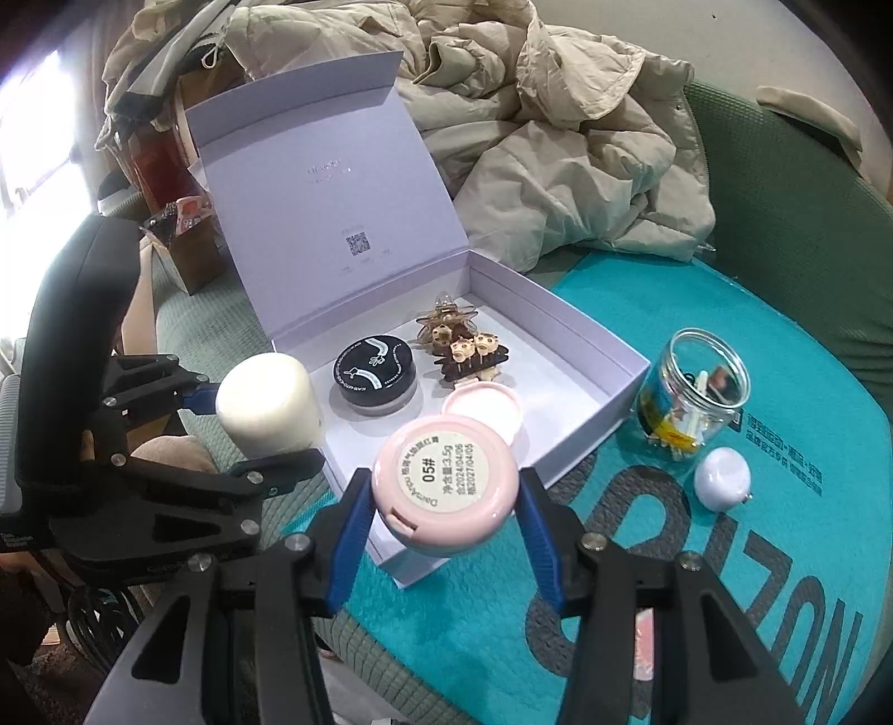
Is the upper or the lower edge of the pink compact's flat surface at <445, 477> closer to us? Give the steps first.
Normal (right, down, forward): [-0.01, -0.69, -0.72]
Result: the lower edge
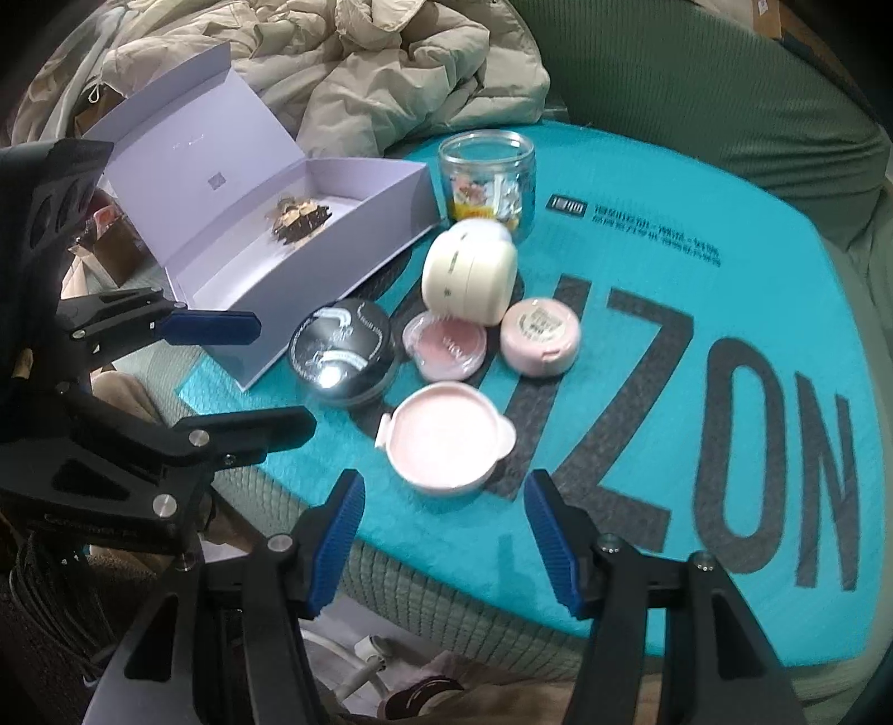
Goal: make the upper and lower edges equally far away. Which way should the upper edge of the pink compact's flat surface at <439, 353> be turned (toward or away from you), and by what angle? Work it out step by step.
Normal (right, down, forward): [-0.16, -0.49, -0.86]
Result: turn it toward me by 32 deg
